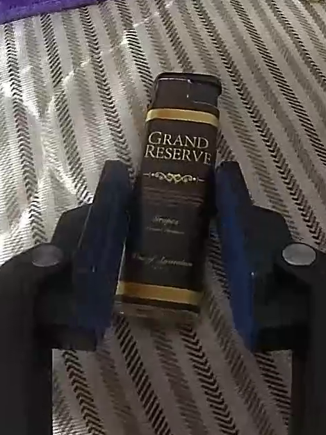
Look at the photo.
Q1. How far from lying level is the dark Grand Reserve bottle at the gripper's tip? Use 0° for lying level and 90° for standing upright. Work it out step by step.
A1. Ends: lower (x=153, y=322); upper (x=189, y=72)
Axis, upper to lower (right, down, forward): [-0.14, 0.97, -0.20]
Up: [0.03, -0.31, -0.95]
Result: 7 deg

